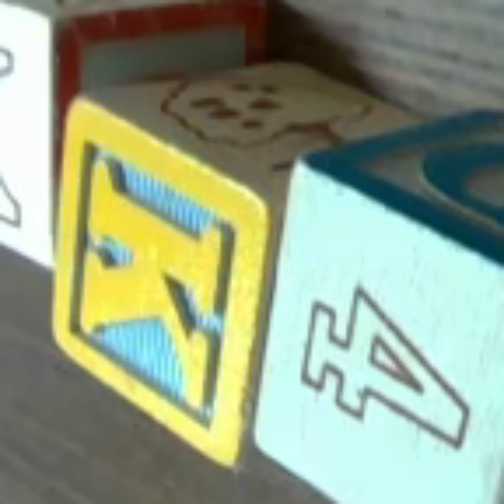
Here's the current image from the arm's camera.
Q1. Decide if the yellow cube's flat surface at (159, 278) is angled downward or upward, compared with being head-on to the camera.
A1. Down.

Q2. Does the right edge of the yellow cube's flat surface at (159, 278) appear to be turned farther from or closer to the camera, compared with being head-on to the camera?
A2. Closer.

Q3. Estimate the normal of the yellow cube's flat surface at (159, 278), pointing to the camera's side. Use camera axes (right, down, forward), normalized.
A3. x=-0.73, y=0.23, z=-0.64

